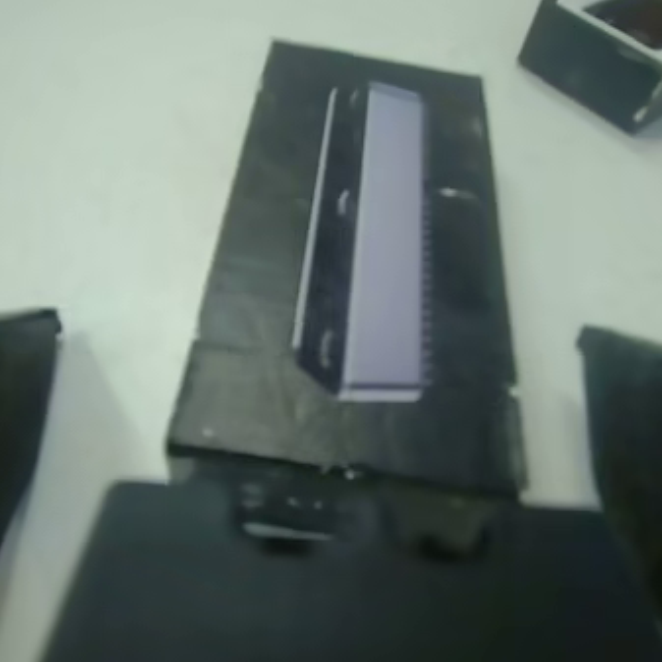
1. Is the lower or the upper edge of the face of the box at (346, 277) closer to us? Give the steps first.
Normal (right, down, forward): x=0.10, y=-0.61, z=-0.78
Result: lower
